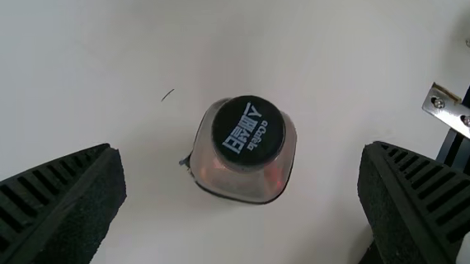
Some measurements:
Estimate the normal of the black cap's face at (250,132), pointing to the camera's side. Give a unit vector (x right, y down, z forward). x=-0.03, y=-0.24, z=-0.97
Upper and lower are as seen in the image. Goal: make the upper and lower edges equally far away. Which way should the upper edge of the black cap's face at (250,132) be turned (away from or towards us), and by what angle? turn it towards us by 14°
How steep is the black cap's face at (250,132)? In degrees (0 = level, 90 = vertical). 3°
